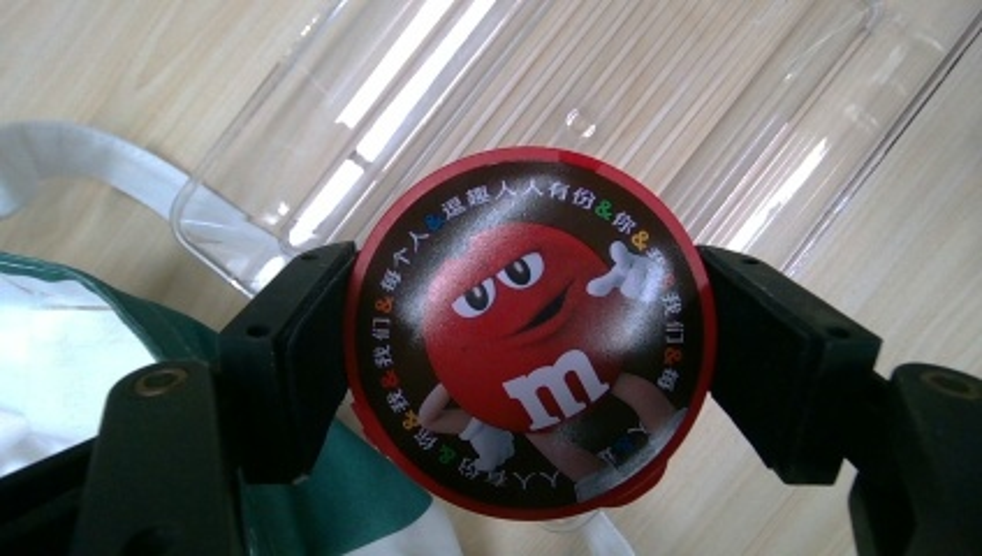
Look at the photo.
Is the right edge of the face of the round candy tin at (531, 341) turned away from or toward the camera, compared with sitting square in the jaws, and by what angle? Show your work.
Normal (right, down, forward): (-0.03, 0.00, -1.00)
Line between the fingertips: (1.00, 0.00, 0.00)
Result: Toward the camera by 2 degrees
